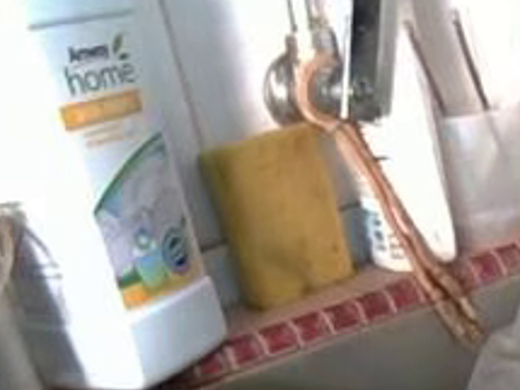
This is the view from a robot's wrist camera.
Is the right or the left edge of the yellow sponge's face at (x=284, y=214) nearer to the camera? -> the left edge
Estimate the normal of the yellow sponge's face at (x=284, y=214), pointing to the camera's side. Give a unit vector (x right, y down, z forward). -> [0.37, -0.01, -0.93]
